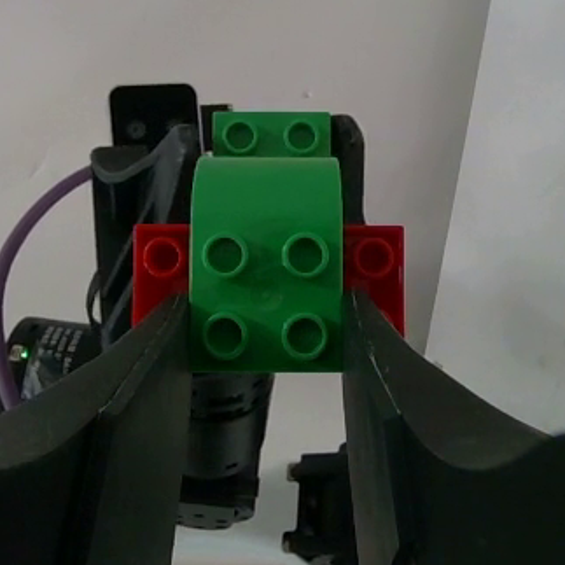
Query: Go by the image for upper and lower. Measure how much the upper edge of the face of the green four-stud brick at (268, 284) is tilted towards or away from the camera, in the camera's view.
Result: Away from the camera by 4 degrees.
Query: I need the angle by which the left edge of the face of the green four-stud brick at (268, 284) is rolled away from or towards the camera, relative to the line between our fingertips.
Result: Towards the camera by 1 degree.
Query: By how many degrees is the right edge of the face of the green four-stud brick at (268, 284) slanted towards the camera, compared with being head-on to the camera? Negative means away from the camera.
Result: 2
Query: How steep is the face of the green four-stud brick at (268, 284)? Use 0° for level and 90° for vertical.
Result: 83 degrees.
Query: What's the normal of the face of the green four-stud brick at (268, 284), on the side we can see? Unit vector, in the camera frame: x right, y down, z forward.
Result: (-0.01, -0.07, -1.00)
